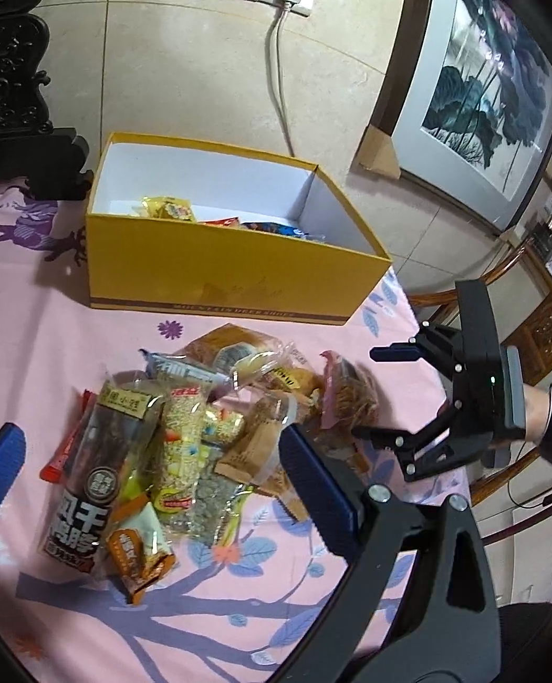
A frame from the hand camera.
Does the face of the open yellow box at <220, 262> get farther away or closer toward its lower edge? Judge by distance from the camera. Farther away.
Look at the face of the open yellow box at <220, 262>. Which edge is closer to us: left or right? The left edge.
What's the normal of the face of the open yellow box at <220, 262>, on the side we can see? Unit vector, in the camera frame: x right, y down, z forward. x=0.20, y=0.84, z=-0.51
